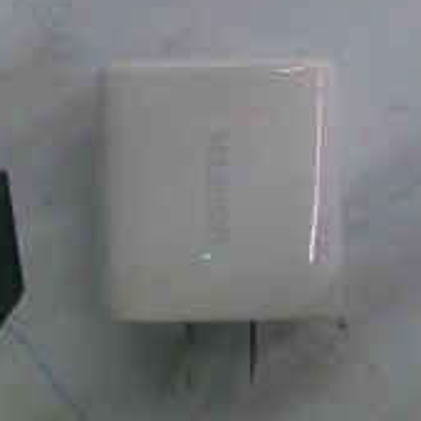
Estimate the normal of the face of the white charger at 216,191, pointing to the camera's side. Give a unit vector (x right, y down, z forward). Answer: [-0.03, 0.01, -1.00]
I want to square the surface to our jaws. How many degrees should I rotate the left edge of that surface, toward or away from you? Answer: Turn it toward me by 1°
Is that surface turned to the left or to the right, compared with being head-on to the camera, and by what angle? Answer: To the left by 1°
